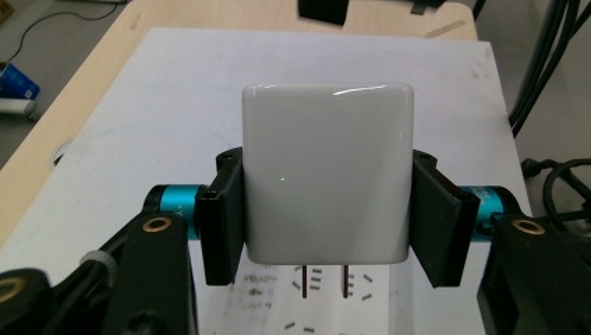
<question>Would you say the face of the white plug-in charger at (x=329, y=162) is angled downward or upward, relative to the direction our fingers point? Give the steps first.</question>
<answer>Normal (right, down, forward): (0.02, 0.11, -0.99)
Fingers: (0.00, -0.30, 0.95)
Result: Up</answer>
